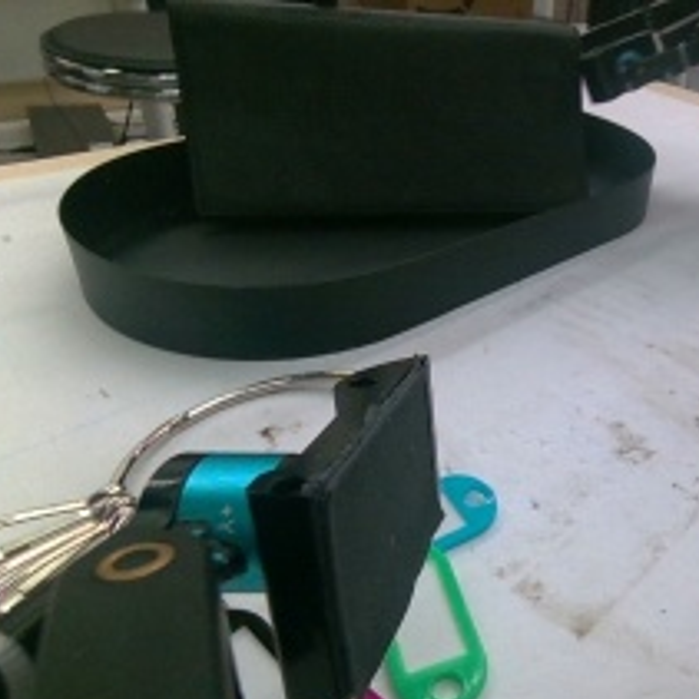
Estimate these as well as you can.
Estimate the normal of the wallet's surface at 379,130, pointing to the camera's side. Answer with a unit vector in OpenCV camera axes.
x=0.02, y=0.09, z=-1.00
